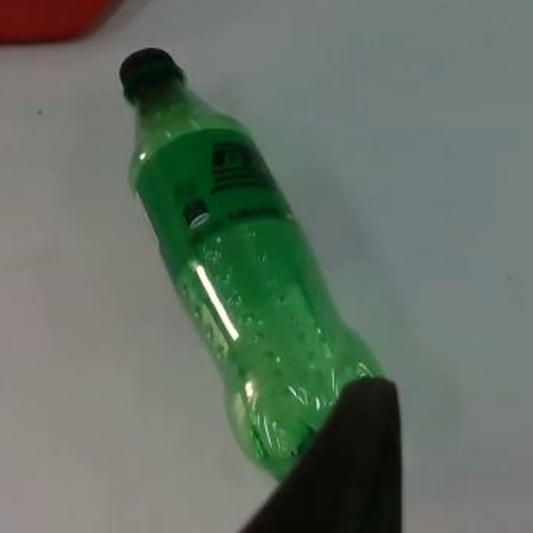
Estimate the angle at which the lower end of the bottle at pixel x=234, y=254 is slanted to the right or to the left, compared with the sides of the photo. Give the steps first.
Ends: lower x=326, y=456; upper x=140, y=50
Result: Right by 25°.
